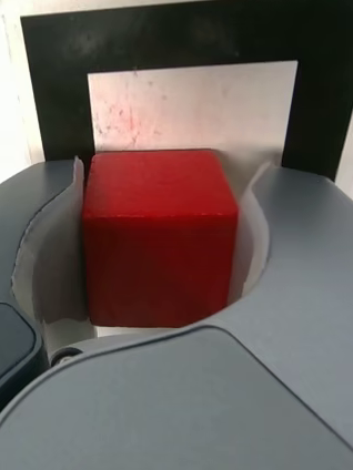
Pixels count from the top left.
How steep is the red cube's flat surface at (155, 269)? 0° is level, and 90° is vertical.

8 deg

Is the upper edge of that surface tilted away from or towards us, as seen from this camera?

towards us

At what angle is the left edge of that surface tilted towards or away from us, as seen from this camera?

2 deg towards us

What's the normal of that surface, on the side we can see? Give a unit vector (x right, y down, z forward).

x=0.07, y=0.51, z=-0.86

